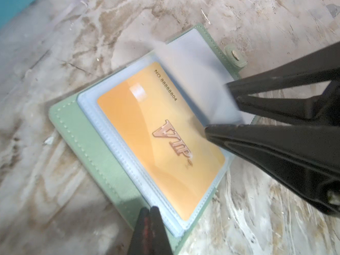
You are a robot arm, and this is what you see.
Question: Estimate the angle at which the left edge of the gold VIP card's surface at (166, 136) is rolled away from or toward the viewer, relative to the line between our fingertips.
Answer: Toward by 24°

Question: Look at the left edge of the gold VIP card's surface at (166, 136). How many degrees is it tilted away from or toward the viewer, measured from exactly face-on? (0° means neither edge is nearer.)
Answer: Toward by 31°

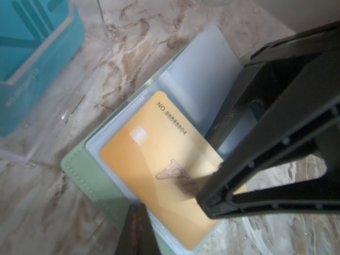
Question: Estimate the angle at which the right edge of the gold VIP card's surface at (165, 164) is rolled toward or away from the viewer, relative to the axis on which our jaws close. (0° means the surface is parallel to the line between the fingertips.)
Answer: 0°

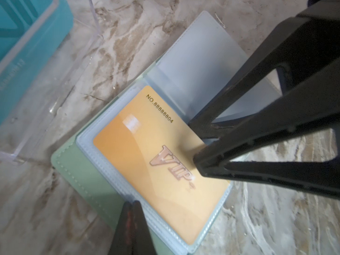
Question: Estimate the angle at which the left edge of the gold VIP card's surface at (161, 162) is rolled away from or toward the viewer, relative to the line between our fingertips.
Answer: Toward by 10°

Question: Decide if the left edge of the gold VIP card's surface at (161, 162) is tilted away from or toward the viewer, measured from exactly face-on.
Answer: Toward

